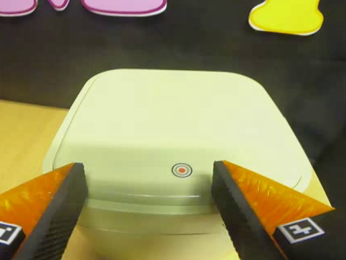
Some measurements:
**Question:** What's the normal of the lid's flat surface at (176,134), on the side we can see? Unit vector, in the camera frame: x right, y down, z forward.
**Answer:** x=0.05, y=-0.73, z=-0.68

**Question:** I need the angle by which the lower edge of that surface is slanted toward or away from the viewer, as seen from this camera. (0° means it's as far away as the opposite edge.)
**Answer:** 46° toward the viewer

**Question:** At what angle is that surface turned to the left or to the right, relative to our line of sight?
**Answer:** 5° to the right

